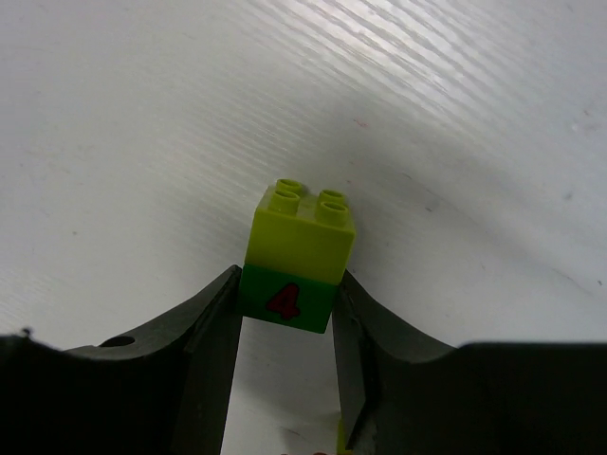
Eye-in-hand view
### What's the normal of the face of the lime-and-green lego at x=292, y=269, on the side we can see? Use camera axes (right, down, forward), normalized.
(-0.05, 0.31, -0.95)

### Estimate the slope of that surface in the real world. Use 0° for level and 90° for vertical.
6 degrees

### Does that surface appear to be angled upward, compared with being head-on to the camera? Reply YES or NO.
NO

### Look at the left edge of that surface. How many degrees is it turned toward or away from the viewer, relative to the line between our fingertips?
2 degrees away

